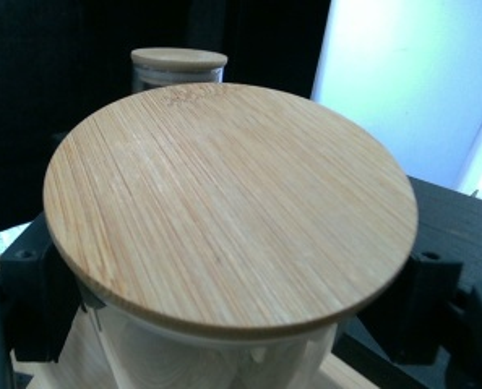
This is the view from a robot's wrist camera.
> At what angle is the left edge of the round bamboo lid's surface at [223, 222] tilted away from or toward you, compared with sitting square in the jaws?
0°
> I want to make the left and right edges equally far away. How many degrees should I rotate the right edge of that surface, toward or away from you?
Turn it toward me by 7°
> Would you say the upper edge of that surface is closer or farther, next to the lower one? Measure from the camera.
Farther
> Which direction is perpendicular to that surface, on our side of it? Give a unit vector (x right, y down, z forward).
[0.13, -0.73, -0.67]
